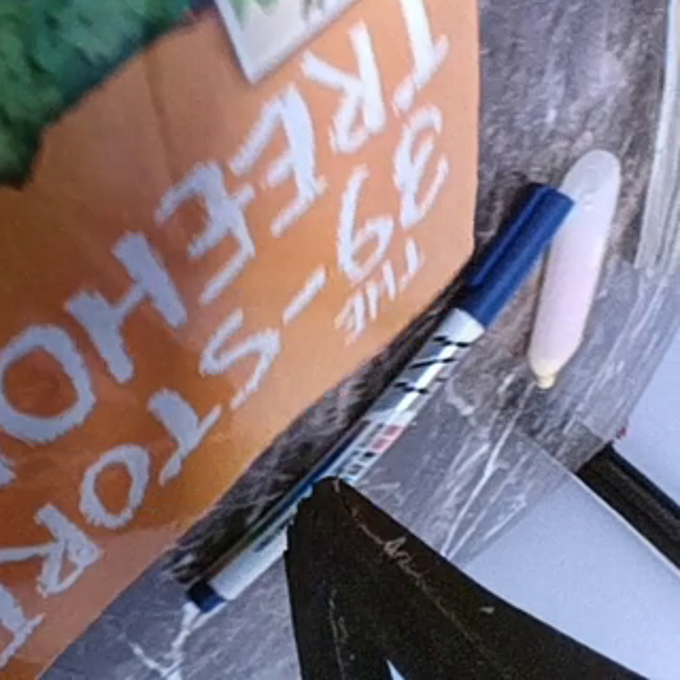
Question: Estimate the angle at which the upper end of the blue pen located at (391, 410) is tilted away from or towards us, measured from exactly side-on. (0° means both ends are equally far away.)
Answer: 2 degrees away from us

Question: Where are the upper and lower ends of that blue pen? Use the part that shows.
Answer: (560, 192) and (192, 600)

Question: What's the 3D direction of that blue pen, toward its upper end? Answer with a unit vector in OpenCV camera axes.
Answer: (0.67, -0.74, 0.05)

